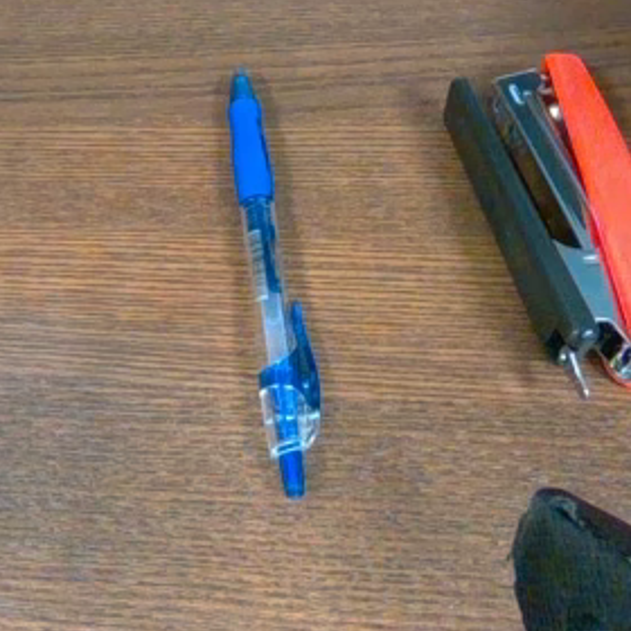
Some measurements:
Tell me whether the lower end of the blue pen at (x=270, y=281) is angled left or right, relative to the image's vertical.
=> Right.
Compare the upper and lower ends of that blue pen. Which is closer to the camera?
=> The lower end.
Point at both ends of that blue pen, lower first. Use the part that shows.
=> (x=306, y=496) and (x=234, y=72)
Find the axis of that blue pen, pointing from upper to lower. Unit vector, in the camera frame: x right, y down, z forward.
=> (0.17, 0.90, -0.40)
